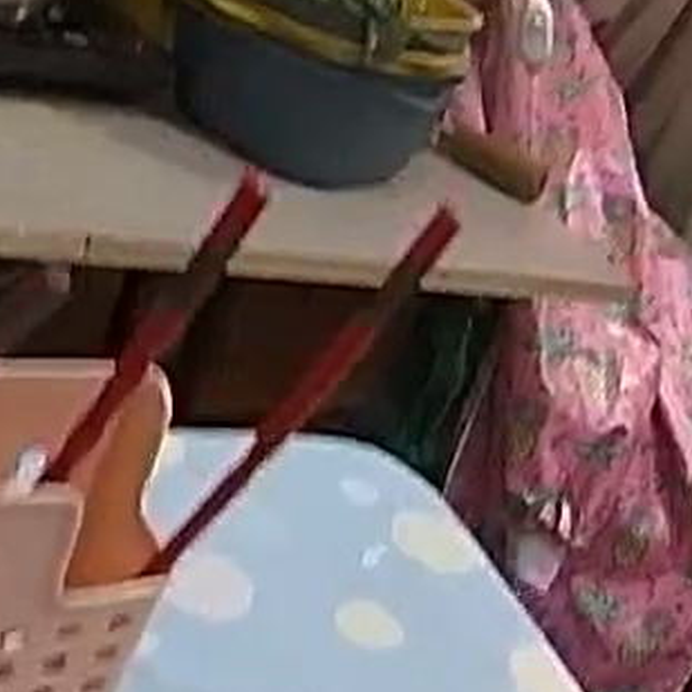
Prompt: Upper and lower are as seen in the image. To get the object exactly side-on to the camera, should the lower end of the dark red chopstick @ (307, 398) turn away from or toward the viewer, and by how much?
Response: Turn it toward the viewer by 19 degrees

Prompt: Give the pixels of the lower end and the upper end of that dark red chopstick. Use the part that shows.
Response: (147, 577) and (456, 212)

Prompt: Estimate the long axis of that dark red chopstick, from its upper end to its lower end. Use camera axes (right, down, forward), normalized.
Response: (-0.63, 0.73, 0.27)

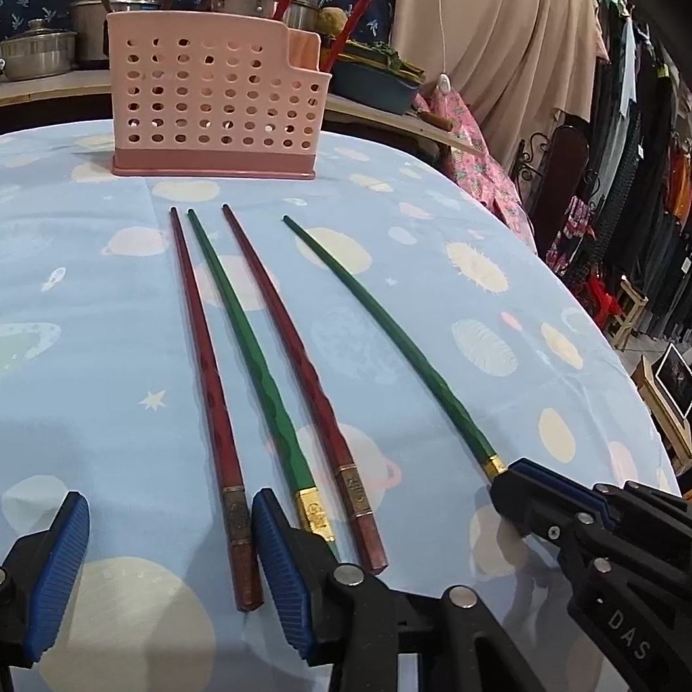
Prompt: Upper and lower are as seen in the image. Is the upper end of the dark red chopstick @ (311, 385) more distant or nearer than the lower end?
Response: More distant

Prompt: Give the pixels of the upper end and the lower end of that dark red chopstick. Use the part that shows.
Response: (223, 205) and (377, 574)

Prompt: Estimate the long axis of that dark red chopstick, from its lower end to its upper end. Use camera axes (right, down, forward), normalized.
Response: (-0.39, -0.70, 0.59)

